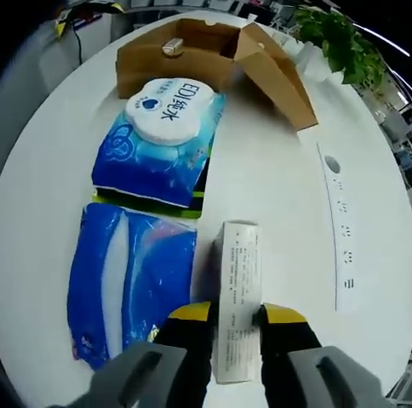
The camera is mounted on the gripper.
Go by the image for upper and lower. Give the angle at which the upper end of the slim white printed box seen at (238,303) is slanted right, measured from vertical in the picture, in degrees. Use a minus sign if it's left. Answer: 1
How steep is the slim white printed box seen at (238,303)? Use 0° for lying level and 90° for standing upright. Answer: 15 degrees
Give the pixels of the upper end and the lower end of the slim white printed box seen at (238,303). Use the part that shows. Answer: (240,221) and (237,383)
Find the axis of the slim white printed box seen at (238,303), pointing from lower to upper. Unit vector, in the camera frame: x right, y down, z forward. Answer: (0.12, -0.79, 0.61)
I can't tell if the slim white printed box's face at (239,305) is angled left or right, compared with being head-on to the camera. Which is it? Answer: Right
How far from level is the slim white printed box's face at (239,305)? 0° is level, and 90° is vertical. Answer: 17 degrees
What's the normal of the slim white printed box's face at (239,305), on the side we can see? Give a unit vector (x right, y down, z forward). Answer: (0.11, -0.61, -0.79)
